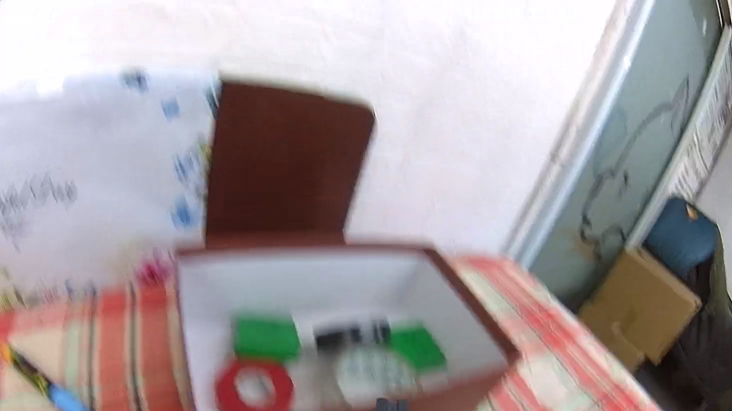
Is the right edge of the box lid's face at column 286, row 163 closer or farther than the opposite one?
Farther
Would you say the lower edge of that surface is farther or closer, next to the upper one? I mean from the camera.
Farther
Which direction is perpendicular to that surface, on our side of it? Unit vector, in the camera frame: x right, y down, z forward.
x=0.52, y=0.40, z=-0.75
